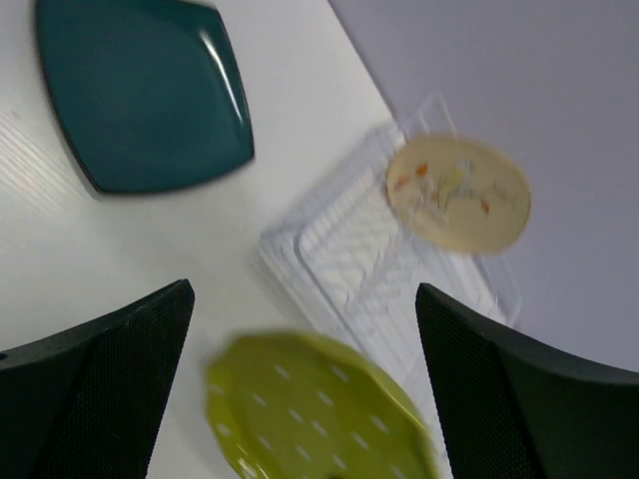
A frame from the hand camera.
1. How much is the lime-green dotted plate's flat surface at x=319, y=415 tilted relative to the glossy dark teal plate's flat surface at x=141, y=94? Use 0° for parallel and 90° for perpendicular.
64°
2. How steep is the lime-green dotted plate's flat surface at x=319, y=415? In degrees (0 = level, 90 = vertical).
64°
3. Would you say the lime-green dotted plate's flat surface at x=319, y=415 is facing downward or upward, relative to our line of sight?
Down
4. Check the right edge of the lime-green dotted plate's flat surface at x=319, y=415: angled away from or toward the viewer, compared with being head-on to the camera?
Toward
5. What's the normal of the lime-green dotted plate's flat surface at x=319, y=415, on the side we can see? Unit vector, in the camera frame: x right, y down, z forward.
x=-0.41, y=0.25, z=-0.88
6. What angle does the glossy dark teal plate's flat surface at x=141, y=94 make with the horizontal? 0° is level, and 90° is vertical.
2°
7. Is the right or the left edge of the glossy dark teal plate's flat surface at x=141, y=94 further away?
Right
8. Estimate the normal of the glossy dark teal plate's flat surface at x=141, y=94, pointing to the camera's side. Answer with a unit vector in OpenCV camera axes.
x=0.61, y=-0.04, z=-0.79
